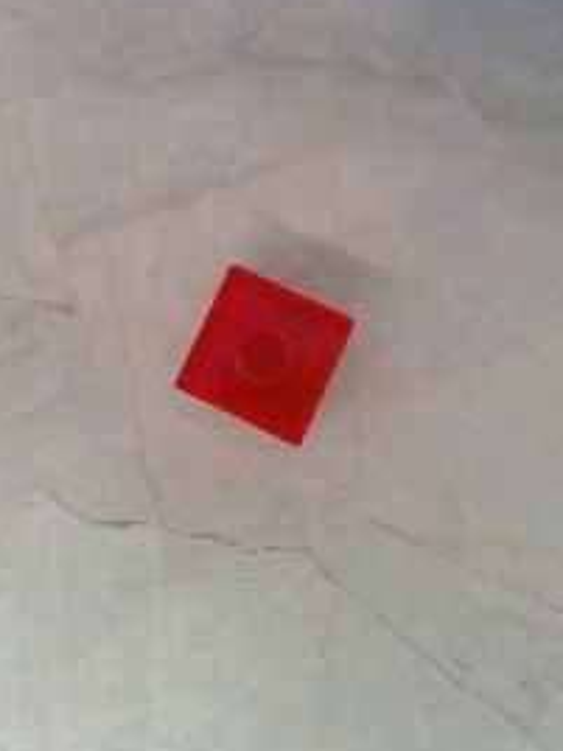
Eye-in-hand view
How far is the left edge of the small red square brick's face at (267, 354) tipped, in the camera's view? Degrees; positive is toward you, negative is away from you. -1
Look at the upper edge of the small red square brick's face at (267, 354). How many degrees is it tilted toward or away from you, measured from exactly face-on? 2° away
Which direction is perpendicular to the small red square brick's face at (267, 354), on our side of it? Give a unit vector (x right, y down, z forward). x=0.00, y=-0.02, z=-1.00
